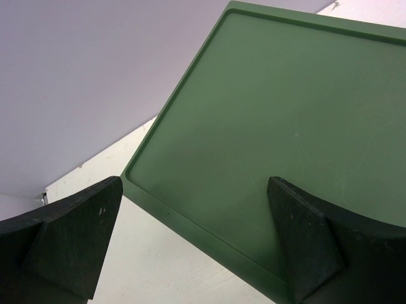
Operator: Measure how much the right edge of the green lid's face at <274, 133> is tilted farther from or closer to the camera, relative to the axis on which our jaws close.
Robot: 17° closer
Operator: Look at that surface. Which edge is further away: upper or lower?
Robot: upper
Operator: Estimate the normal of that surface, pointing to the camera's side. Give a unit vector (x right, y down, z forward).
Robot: (-0.31, -0.33, -0.89)
